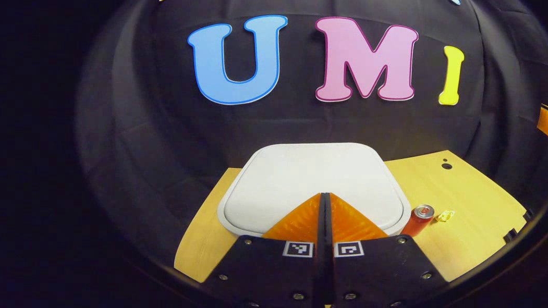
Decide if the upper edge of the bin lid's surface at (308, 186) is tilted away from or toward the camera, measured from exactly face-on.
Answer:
Away.
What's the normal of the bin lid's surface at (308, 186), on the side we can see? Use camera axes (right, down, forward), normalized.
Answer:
(-0.13, -0.85, -0.51)
